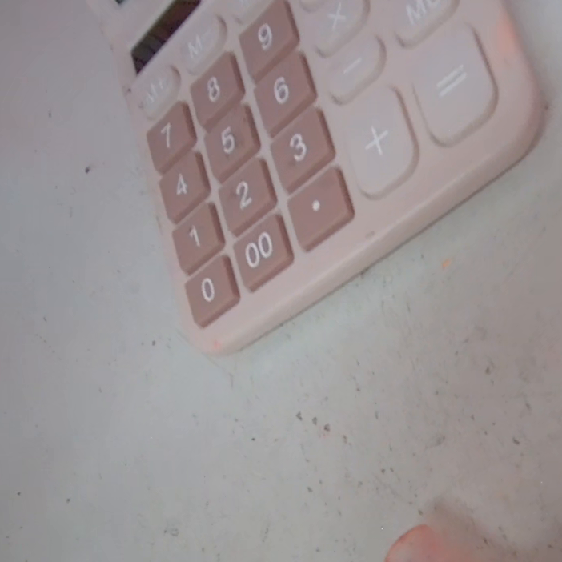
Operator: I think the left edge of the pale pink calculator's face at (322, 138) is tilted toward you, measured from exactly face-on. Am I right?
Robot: Nope.
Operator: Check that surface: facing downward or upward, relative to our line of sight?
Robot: Upward.
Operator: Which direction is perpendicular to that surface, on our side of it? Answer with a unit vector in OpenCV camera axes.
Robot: x=-0.64, y=-0.26, z=-0.72
